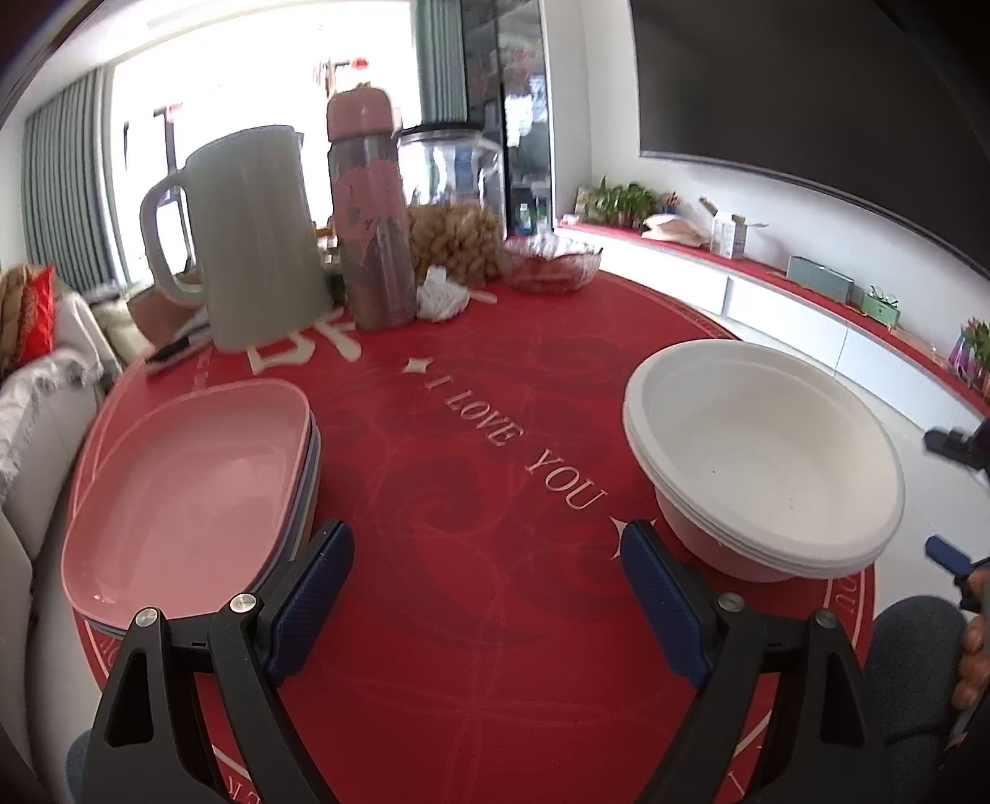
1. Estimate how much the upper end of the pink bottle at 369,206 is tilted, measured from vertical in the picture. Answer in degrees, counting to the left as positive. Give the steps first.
Ends: upper 362,86; lower 384,328
Result: 5
